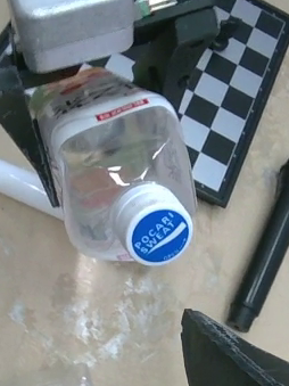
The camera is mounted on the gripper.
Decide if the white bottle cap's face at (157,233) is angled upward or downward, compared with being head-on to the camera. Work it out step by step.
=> Normal (right, down, forward): (0.29, 0.34, -0.89)
Result: Downward
